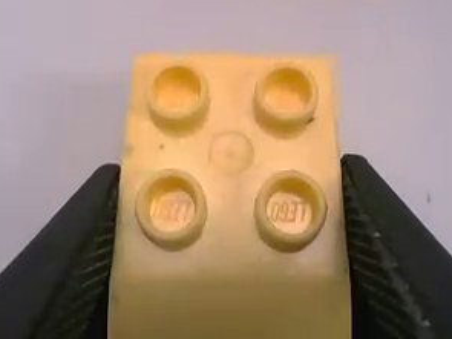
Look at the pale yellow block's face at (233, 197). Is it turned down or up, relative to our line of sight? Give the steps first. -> Normal (right, down, forward): (-0.01, -0.27, -0.96)
Result: Up
